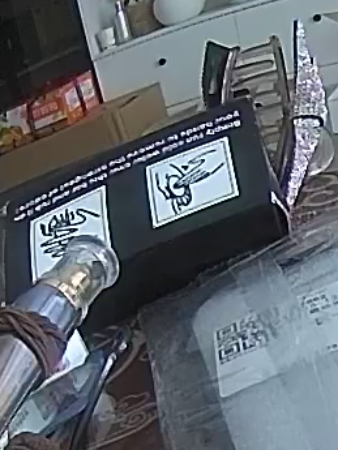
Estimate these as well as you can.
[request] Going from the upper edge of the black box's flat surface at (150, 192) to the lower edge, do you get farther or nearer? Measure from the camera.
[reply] nearer
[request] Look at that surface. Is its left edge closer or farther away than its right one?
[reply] farther away
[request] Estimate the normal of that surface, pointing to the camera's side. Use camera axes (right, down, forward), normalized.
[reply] x=-0.32, y=-0.61, z=-0.73
